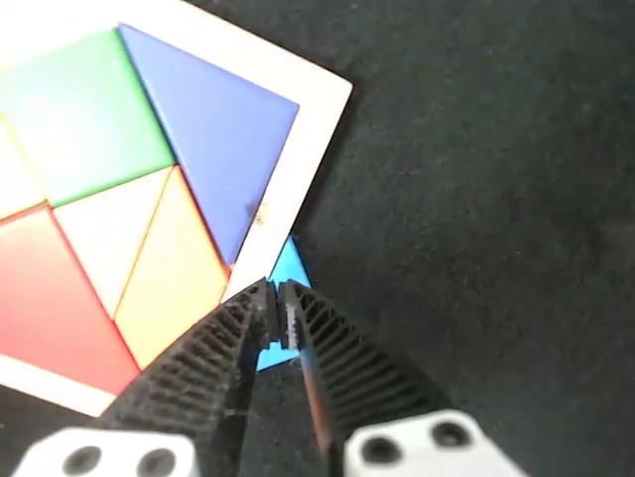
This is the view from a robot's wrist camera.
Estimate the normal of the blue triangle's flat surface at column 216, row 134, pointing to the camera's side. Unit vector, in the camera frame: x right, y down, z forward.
(0.05, 0.25, -0.97)

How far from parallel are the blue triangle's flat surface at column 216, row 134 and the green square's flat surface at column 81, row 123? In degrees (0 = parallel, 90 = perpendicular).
2°

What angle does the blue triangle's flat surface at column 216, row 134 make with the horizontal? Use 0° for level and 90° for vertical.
1°

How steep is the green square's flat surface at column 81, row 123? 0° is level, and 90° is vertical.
1°

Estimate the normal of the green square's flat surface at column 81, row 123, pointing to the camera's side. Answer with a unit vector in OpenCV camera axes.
(0.04, 0.23, -0.97)

